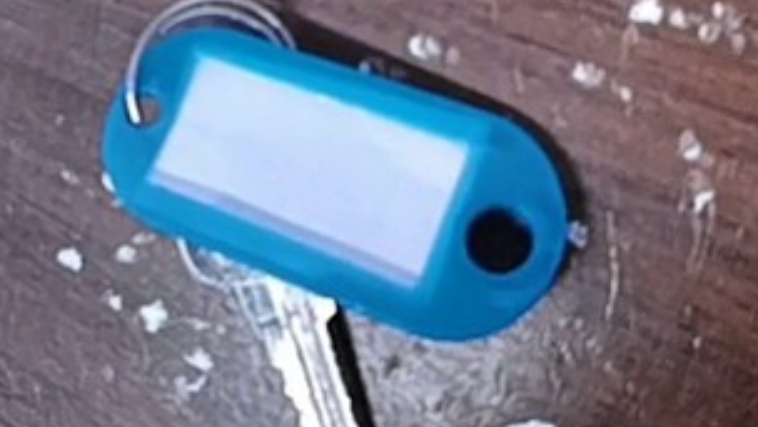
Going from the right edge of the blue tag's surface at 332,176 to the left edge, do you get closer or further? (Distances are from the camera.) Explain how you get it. Normal (right, down, forward): [-0.20, -0.10, -0.97]
Result: further
